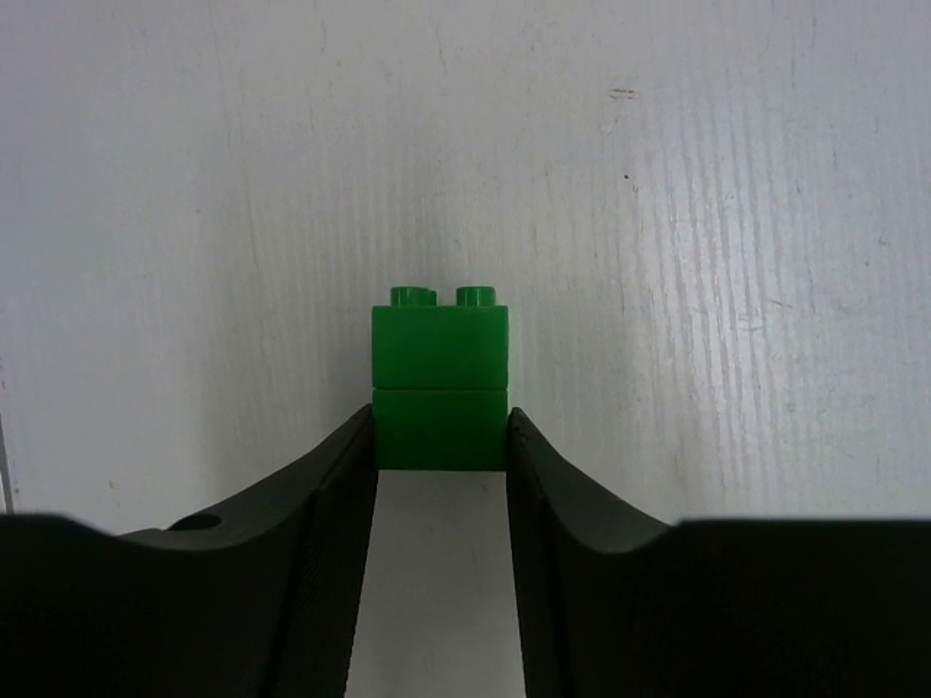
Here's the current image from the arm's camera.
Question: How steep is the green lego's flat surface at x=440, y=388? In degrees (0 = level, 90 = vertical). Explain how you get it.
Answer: Normal (right, down, forward): x=-0.03, y=0.00, z=-1.00
Up: x=-0.12, y=0.04, z=-0.99
Result: 6°.

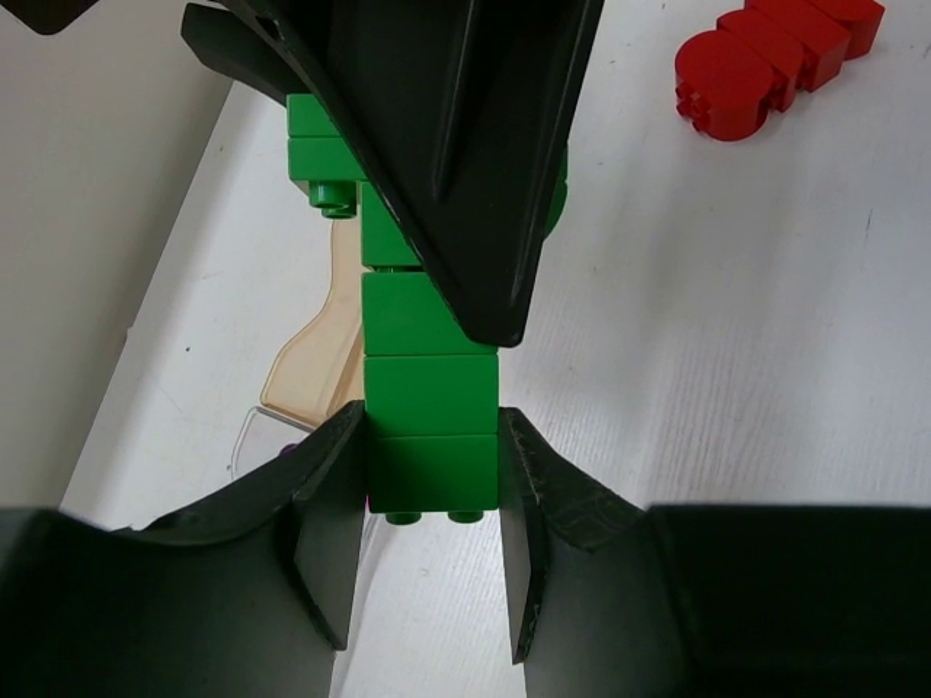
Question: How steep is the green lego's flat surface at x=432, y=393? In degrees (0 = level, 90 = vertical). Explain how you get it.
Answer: Normal (right, down, forward): x=0.05, y=0.17, z=-0.98
Up: x=-0.36, y=-0.28, z=-0.89
Result: 36°.

